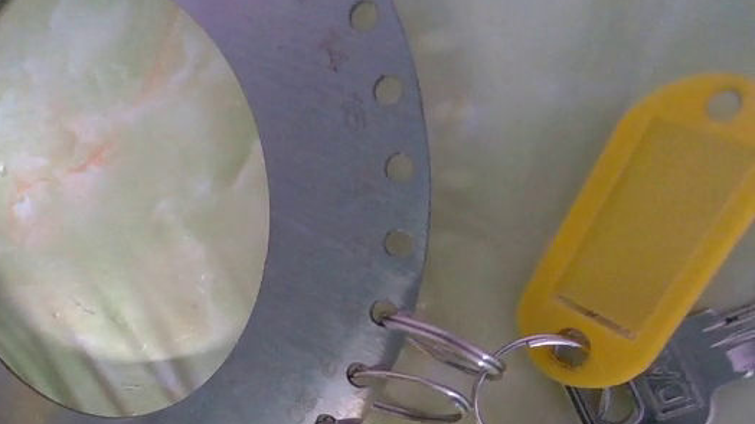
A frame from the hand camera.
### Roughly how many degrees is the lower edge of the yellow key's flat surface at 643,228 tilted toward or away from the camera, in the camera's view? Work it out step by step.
Normal (right, down, forward): [-0.44, 0.02, -0.90]
Result: 3° away

